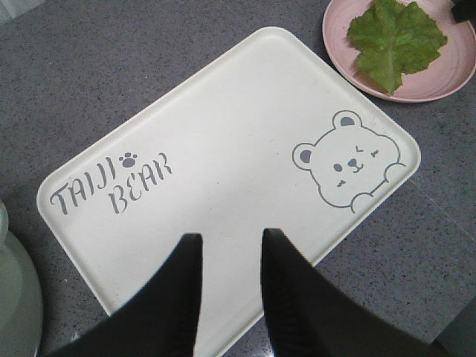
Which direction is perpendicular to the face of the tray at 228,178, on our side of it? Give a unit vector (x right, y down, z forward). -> [0.01, -0.34, -0.94]
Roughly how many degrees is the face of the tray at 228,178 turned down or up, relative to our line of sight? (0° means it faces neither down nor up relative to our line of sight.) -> 20 degrees up.
